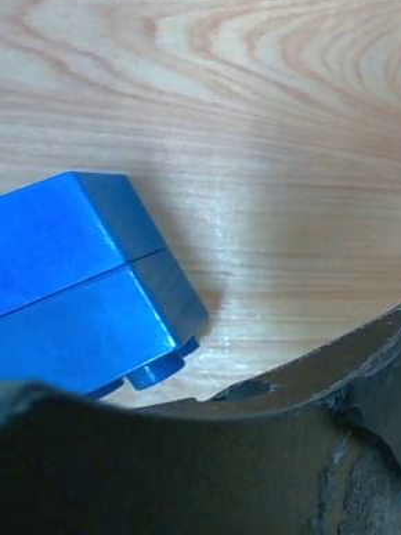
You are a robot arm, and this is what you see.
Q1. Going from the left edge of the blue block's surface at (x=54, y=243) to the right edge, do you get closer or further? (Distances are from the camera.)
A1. Closer.

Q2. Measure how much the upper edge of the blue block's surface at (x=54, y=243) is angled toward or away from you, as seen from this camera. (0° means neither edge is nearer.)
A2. Toward me by 5°.

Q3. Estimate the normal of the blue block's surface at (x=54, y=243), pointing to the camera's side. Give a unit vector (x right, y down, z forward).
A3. (-0.17, 0.11, -0.98)

